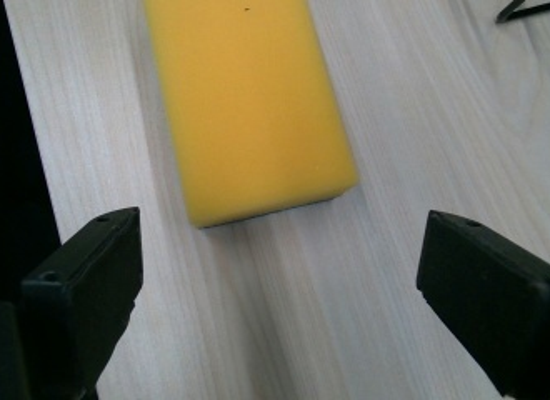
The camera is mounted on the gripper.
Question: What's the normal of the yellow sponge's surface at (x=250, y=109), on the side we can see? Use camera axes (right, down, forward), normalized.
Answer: x=0.10, y=-0.12, z=-0.99

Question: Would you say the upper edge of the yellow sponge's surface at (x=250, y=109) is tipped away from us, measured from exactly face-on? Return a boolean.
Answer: True

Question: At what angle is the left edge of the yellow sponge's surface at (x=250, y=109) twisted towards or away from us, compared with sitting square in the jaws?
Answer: Towards by 1 deg

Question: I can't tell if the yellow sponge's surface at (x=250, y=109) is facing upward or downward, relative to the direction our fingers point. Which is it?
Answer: Up

